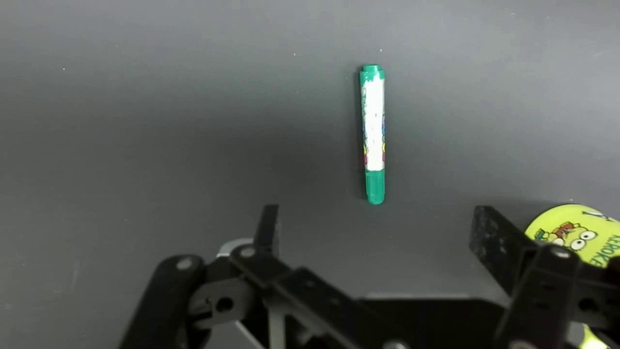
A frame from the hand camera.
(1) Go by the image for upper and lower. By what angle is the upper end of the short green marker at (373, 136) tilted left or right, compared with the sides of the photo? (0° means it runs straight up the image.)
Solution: Left by 3 degrees
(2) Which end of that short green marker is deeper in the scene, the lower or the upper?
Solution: Lower
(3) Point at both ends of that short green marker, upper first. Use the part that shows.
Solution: (370, 64) and (377, 204)
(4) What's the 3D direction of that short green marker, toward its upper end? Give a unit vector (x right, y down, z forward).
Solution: [-0.11, -0.93, -0.34]
